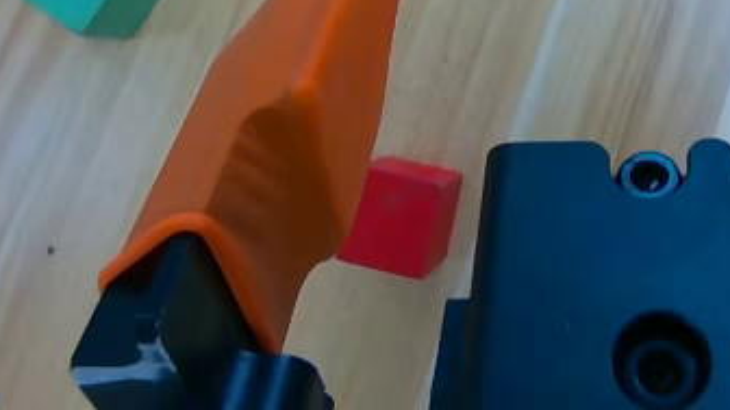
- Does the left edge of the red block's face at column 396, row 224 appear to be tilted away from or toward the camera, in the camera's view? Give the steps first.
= Normal (right, down, forward): (-0.30, 0.14, -0.94)
Result: Away.
